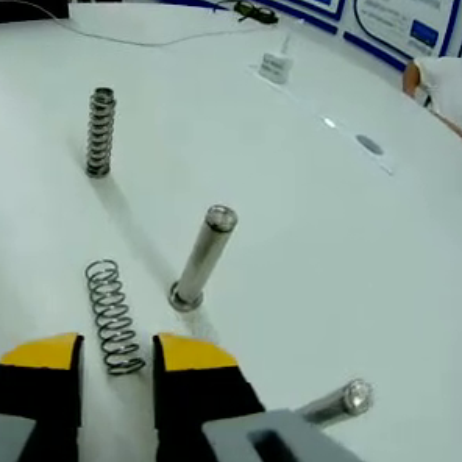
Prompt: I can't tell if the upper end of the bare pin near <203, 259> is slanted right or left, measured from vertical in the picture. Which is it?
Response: Right

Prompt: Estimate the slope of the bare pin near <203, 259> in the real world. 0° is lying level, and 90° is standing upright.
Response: 90°

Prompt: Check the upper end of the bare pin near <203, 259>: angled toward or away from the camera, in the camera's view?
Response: Toward the camera

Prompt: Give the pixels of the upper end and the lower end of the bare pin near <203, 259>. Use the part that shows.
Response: <226, 205> and <178, 311>

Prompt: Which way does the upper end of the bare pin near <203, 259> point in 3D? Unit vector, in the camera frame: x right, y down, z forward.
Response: [0.32, -0.66, -0.68]

